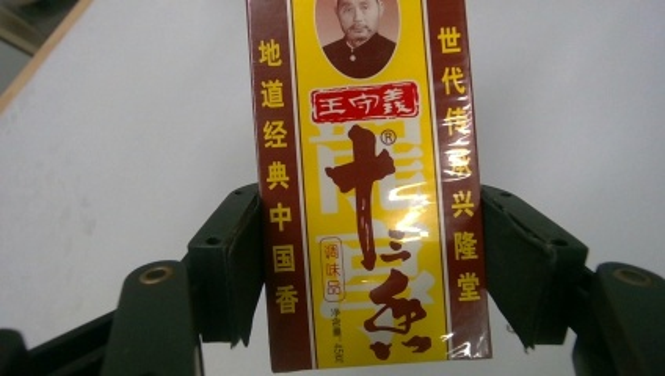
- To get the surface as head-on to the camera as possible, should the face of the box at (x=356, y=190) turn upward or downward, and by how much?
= turn it 2° upward
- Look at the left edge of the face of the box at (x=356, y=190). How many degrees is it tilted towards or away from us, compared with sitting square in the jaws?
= 0°
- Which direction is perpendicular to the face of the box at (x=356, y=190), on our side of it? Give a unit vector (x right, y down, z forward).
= (-0.01, 0.02, -1.00)
